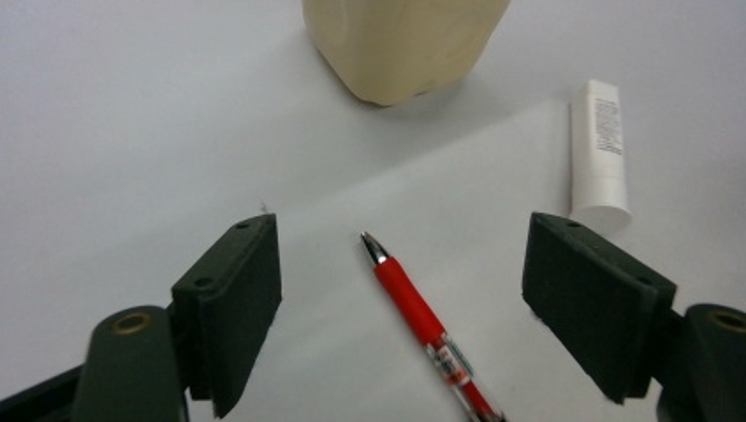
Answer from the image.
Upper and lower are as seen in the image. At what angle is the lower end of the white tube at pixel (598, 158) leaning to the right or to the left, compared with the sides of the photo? 2 degrees right
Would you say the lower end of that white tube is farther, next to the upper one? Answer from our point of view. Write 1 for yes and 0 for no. 0
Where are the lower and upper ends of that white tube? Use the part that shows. (601, 233) and (595, 80)
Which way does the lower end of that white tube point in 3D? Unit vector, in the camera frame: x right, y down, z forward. (-0.25, 0.85, -0.47)
